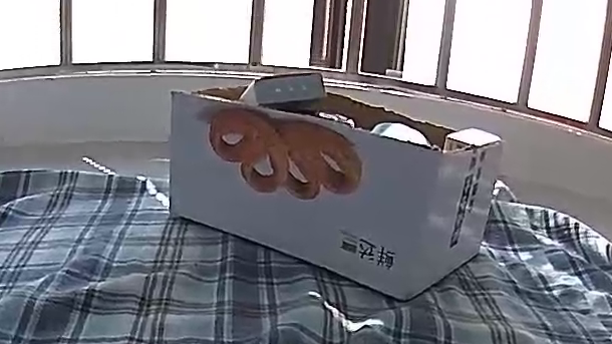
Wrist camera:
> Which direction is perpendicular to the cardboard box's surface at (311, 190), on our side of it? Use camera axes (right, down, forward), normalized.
(-0.58, 0.14, -0.81)
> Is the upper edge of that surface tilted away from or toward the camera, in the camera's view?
Toward
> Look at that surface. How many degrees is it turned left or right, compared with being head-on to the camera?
Left by 35 deg
